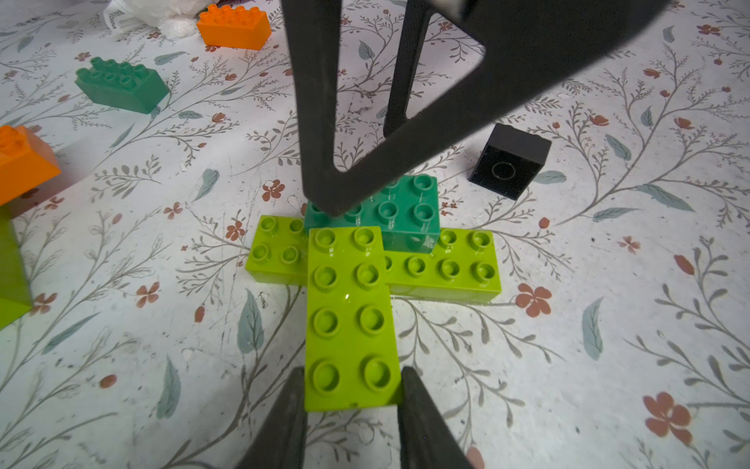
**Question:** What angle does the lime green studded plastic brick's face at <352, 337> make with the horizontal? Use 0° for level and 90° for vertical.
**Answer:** 4 degrees.

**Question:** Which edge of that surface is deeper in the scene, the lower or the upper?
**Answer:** The upper edge.

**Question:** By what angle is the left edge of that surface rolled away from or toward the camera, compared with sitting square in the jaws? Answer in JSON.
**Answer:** {"direction": "none", "degrees": 0}

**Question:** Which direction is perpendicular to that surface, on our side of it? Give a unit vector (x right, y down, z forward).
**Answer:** x=0.05, y=-0.53, z=-0.85

